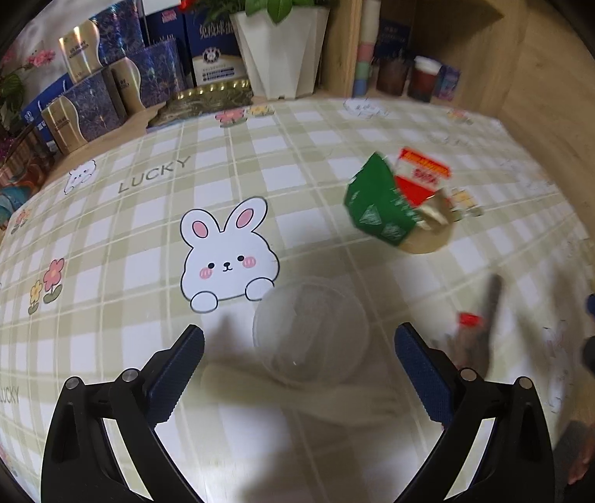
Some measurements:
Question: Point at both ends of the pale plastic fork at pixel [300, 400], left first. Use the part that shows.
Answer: [201, 377] and [402, 407]

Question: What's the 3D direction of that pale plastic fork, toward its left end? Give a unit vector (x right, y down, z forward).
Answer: [-0.99, -0.15, 0.08]

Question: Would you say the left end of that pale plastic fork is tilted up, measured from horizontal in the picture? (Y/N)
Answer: Y

